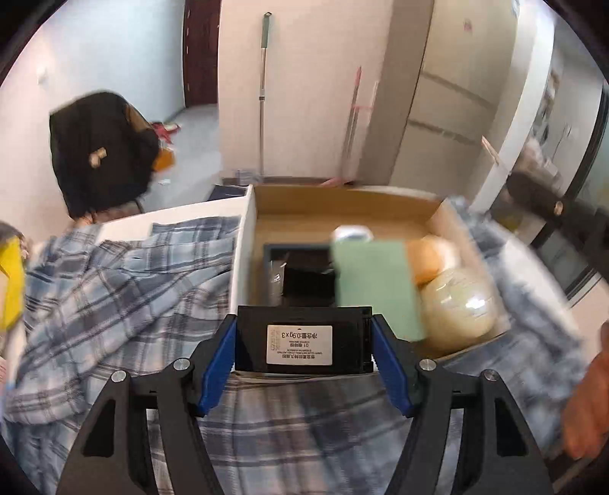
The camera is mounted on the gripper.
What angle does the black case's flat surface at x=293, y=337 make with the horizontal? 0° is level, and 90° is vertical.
17 deg

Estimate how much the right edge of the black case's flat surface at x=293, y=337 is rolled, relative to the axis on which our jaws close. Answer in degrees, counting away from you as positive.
-3

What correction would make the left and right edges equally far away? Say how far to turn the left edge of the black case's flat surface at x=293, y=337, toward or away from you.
turn it toward me by 5 deg

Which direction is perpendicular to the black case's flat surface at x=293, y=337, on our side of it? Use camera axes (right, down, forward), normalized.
[-0.03, -0.44, -0.90]

